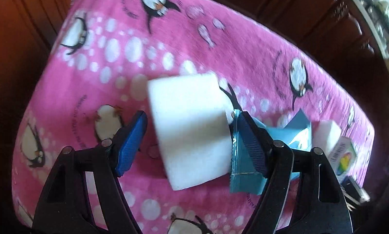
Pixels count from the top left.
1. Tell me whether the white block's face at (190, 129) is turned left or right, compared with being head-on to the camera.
right
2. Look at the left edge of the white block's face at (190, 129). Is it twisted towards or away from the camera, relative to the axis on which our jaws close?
towards the camera
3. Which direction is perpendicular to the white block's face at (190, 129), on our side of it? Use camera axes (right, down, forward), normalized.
[0.26, -0.04, -0.96]
